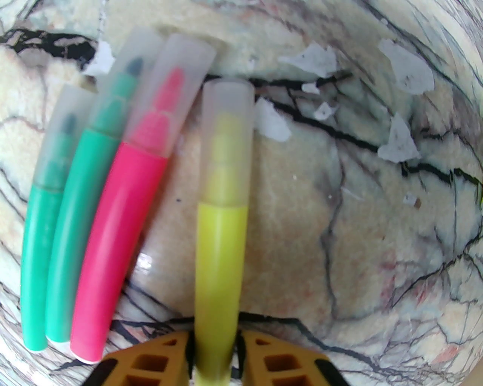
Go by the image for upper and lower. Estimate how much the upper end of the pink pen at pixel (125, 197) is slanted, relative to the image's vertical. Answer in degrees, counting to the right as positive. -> 19
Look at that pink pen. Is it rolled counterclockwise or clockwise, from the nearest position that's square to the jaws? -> Clockwise
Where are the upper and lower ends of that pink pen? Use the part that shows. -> (196, 38) and (86, 362)
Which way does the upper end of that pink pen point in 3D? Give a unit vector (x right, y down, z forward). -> [0.39, -0.92, -0.05]
